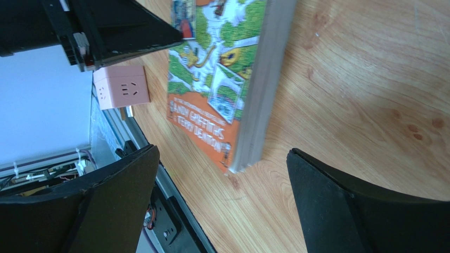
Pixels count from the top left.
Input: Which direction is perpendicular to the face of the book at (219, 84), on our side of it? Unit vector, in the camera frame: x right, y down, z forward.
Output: (-0.74, 0.17, -0.65)
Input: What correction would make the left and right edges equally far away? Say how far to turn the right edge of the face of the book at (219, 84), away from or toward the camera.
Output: turn it 49° away from the camera
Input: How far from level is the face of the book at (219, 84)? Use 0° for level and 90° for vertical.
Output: 4°
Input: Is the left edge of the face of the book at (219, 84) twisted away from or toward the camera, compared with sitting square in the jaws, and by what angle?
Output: 48° away from the camera
